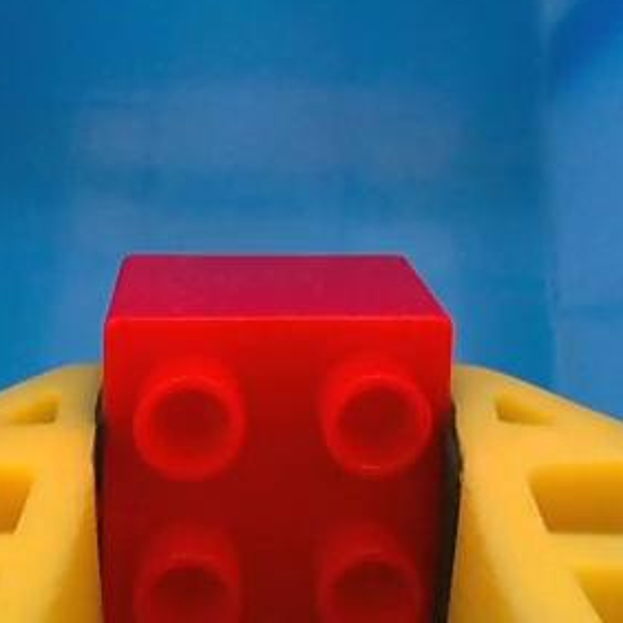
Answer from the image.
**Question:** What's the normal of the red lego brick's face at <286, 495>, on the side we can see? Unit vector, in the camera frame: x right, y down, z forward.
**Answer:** (0.11, 0.30, -0.95)

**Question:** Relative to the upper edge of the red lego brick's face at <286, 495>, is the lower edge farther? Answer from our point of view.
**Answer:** Yes

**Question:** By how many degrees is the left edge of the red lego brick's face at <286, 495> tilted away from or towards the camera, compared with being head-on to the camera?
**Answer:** 5 degrees towards the camera

